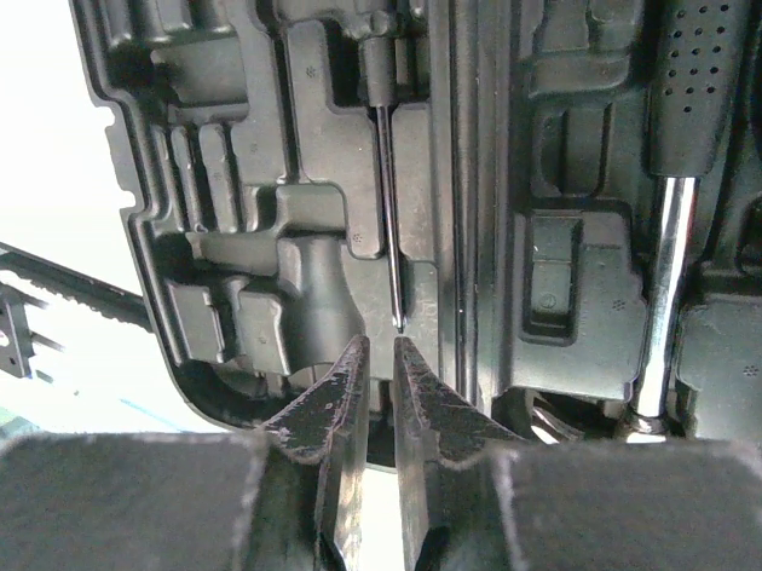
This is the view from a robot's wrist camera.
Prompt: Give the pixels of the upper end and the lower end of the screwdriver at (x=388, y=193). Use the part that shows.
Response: (x=375, y=36) and (x=399, y=333)

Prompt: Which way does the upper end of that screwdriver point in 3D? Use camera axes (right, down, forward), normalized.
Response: [-0.09, -0.92, -0.38]

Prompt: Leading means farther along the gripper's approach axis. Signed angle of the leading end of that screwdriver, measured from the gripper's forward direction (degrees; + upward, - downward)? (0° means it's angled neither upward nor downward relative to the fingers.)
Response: 62

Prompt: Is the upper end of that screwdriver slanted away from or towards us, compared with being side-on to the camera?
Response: towards

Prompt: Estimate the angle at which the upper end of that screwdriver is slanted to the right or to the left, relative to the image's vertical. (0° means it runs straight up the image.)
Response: 5° left

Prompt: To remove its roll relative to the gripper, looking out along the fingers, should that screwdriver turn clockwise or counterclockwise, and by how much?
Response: turn it 6° CW

